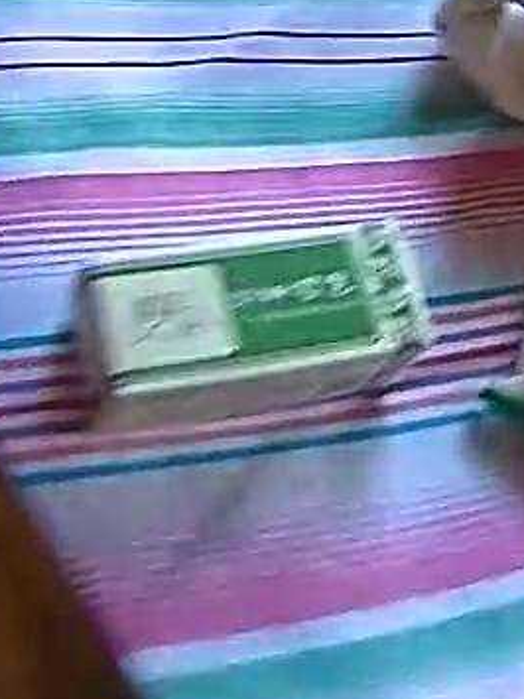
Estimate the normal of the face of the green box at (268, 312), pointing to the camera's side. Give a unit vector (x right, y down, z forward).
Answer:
x=0.22, y=-0.38, z=-0.90
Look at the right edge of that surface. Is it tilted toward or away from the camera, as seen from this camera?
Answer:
away
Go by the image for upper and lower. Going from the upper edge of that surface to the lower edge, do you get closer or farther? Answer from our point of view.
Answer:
closer
